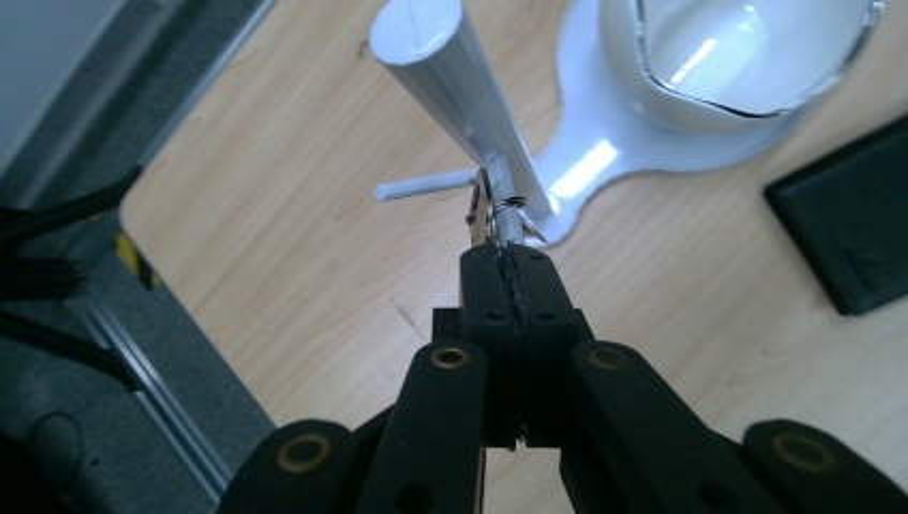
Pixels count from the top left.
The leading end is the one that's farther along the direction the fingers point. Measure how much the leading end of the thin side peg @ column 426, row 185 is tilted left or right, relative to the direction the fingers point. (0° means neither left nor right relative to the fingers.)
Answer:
Right by 67 deg.
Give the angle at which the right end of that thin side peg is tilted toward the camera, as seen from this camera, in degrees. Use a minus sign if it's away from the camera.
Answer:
-18
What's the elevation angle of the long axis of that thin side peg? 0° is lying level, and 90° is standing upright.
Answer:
33 deg.
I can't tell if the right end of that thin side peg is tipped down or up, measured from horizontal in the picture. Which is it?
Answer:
Up.
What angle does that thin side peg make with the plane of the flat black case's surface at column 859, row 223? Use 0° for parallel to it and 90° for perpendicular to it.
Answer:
32 deg.
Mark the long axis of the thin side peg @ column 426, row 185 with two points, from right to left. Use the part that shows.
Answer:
column 477, row 176 and column 375, row 195
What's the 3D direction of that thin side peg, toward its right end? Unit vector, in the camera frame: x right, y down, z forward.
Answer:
x=0.92, y=-0.22, z=0.33
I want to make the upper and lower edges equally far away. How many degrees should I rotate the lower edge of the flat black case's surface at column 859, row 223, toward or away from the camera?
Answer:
Turn it away from the camera by 6 deg.
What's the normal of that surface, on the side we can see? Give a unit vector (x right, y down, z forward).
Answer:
x=-0.24, y=-0.03, z=-0.97
